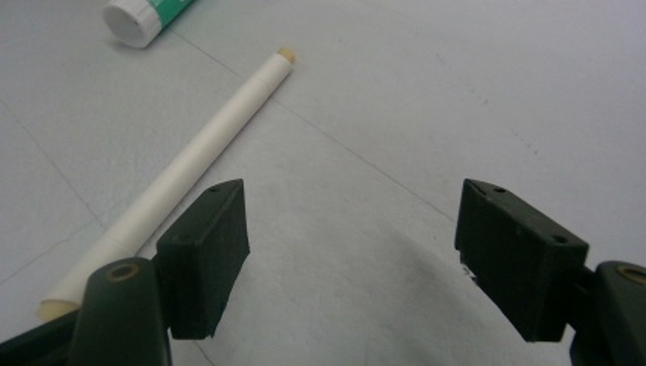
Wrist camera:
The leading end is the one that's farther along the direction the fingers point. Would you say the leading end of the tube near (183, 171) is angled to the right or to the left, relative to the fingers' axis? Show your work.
Ends: upper (293, 52); lower (45, 321)
Axis, lower to upper (right, down, forward): (0.45, -0.74, 0.51)
Fingers: (-0.01, -0.31, 0.95)
Result: Right.
